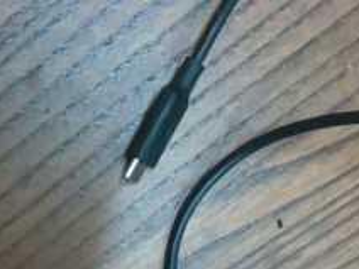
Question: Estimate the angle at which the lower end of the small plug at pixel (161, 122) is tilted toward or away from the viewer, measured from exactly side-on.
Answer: 10 deg toward the viewer

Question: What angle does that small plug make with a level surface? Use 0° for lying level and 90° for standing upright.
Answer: 0 deg

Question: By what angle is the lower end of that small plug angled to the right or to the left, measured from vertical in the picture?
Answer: 30 deg to the left

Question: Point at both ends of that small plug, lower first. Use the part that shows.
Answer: (127, 180) and (195, 61)

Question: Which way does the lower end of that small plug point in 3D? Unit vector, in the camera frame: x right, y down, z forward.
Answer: [-0.51, 0.84, -0.17]

